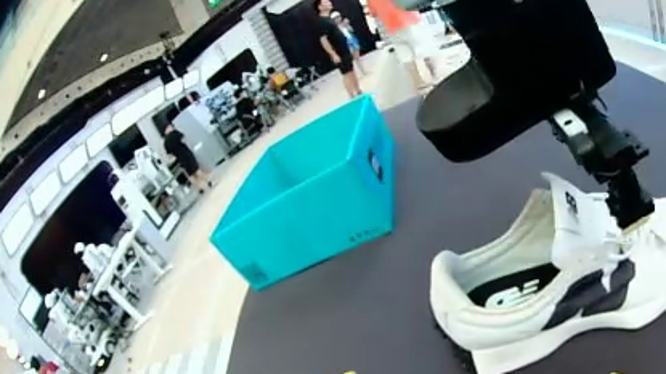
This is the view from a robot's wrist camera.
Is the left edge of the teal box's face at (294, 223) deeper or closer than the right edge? Deeper.
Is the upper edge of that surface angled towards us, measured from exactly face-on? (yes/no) Yes.
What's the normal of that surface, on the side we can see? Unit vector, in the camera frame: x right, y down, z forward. (-0.11, 0.52, -0.84)
